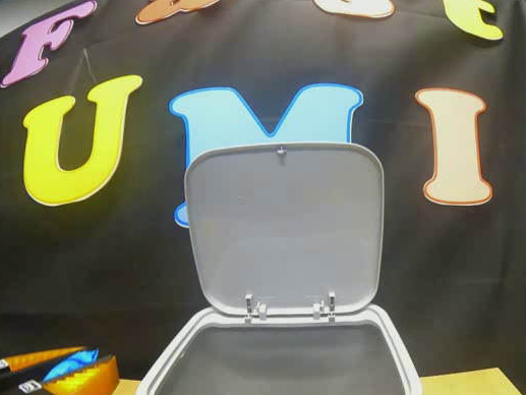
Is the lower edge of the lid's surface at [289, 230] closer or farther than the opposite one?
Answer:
farther
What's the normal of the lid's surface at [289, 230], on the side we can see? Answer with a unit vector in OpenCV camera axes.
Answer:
x=-0.12, y=0.11, z=-0.99
